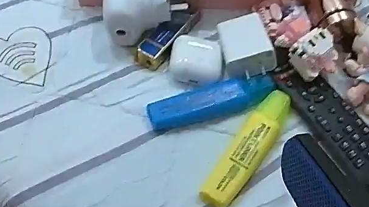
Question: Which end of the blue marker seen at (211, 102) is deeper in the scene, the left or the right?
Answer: right

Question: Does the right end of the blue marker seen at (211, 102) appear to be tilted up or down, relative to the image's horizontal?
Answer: up

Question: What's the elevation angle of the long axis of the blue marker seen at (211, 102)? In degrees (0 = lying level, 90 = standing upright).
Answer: 1°

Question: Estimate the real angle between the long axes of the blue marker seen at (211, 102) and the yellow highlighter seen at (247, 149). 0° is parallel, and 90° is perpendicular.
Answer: 36°

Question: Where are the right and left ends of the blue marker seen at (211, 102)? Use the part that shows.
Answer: (275, 83) and (148, 118)

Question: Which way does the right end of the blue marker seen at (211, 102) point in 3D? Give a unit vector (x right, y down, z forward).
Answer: (0.93, -0.24, 0.28)

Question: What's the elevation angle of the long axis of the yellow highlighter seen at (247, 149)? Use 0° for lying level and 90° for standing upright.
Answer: 1°

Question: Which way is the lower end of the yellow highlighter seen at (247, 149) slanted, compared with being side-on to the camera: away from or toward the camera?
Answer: toward

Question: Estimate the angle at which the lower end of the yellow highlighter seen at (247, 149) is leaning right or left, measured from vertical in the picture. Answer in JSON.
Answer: {"direction": "left", "degrees": 33}

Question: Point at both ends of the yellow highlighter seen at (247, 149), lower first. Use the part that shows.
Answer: (209, 205) and (282, 91)

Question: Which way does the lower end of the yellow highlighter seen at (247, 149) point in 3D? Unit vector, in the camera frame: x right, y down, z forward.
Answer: (-0.55, 0.68, -0.48)

